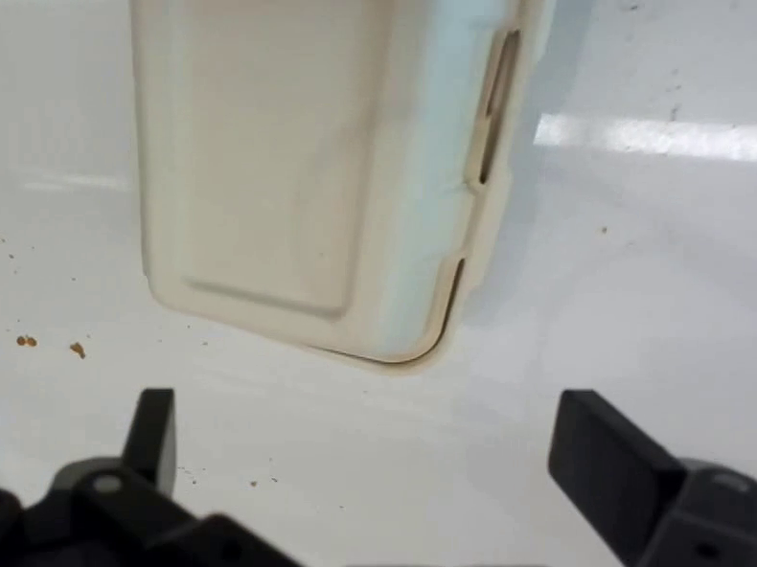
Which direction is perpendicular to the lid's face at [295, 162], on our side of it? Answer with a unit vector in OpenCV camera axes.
[-0.25, 0.40, -0.88]
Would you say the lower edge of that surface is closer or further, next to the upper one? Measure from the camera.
further
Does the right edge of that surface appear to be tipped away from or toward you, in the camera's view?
toward
